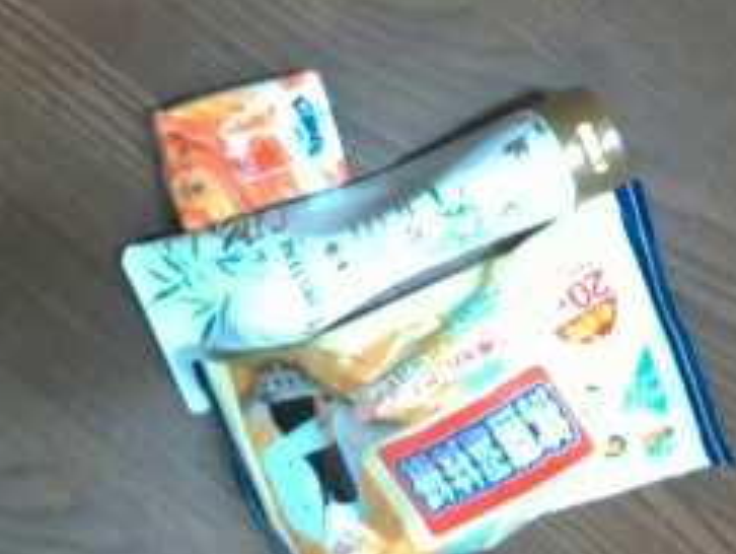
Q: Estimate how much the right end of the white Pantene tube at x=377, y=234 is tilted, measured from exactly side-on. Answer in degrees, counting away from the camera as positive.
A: 4
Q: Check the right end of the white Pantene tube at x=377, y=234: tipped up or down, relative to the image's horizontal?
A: Up
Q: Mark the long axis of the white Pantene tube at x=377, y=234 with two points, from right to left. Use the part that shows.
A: x=617, y=133 and x=149, y=330
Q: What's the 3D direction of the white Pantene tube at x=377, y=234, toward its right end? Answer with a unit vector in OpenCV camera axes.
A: (0.92, -0.39, 0.04)
